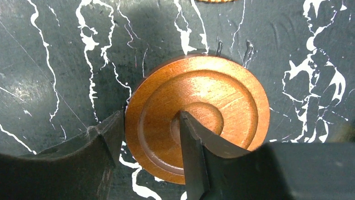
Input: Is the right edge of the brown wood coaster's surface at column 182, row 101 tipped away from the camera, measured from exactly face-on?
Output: Yes.
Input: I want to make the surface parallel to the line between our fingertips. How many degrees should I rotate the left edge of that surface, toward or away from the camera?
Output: Turn it away from the camera by 2 deg.
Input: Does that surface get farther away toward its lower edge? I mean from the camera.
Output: Yes.
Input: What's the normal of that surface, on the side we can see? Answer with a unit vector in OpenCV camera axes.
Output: [0.13, 0.38, -0.91]
